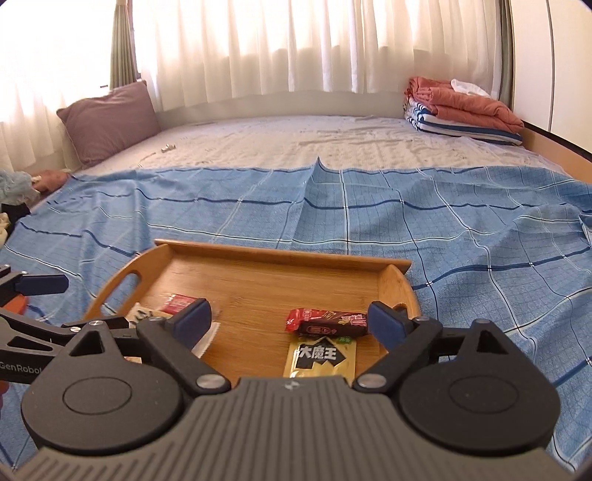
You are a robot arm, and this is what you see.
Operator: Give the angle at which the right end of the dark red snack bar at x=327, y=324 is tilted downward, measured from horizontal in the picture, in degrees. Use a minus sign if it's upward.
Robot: 3
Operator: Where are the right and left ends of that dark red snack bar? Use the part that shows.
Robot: x=368, y=325 and x=286, y=320
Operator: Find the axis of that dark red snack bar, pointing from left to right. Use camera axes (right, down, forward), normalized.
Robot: x=0.99, y=0.06, z=-0.10
